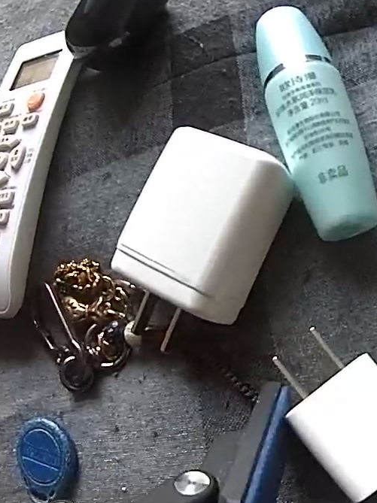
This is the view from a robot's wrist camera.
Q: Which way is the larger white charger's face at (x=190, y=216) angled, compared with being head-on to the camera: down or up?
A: up
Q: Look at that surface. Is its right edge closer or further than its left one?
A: closer
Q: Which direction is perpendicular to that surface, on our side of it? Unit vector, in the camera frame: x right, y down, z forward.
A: (-0.48, -0.24, -0.85)
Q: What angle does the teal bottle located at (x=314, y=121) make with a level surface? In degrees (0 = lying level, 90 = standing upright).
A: 3°
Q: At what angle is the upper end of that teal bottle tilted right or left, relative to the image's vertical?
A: 18° left
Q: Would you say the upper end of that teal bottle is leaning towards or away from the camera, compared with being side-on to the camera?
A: away
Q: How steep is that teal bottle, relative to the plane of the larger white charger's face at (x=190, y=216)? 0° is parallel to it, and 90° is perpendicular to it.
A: 2°
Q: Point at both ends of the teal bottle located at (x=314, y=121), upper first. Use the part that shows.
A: (x=276, y=7) and (x=353, y=236)
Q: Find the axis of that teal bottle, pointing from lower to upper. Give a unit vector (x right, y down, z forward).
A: (-0.21, -0.92, 0.33)
